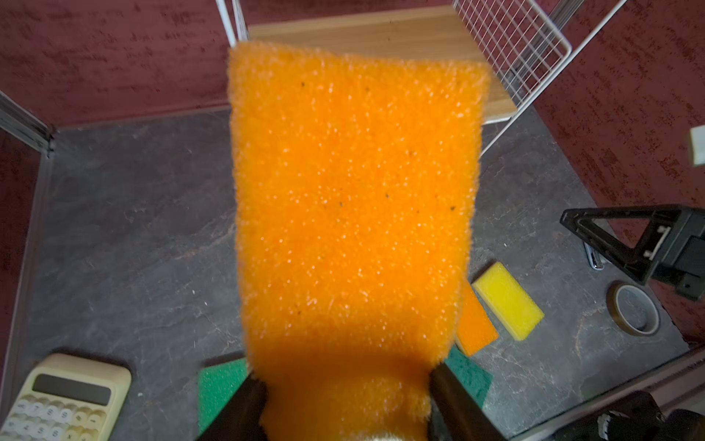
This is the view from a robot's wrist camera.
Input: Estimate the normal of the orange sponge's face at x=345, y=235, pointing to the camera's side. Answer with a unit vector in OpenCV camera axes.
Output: (0.08, 0.17, -0.98)
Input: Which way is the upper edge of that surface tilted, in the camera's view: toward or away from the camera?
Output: Toward
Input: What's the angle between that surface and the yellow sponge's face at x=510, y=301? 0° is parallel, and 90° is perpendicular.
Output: 32°
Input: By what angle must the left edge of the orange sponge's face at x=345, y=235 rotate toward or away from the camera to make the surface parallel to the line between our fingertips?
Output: Turn it away from the camera by 3°
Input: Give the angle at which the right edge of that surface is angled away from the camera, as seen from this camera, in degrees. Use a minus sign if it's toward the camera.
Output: 3
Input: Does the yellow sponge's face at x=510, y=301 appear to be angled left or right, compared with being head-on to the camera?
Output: Right
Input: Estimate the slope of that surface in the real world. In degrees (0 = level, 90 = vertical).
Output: 2°
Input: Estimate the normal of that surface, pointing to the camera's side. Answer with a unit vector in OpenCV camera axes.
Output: (0.08, -0.38, -0.92)
